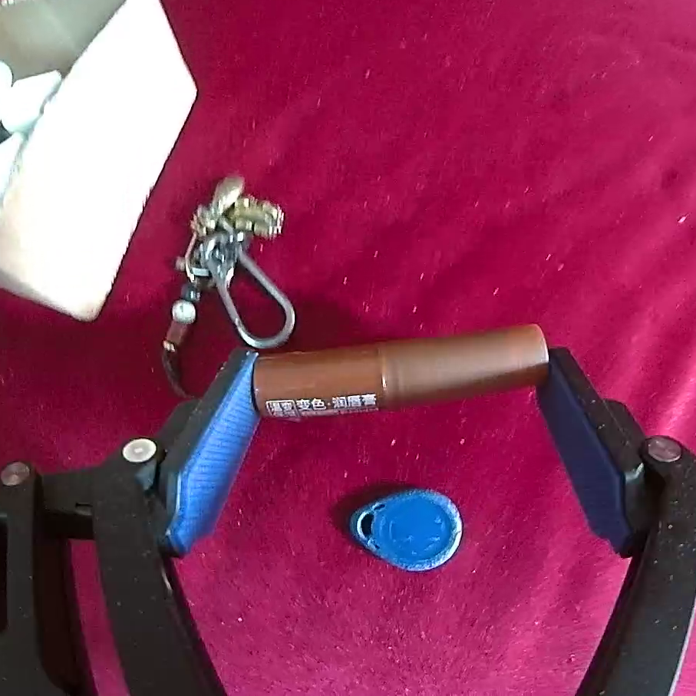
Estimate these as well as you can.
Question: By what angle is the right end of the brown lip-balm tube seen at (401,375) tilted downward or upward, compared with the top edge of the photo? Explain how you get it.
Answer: Ends: right (547,350); left (253,391)
Result: 8° upward

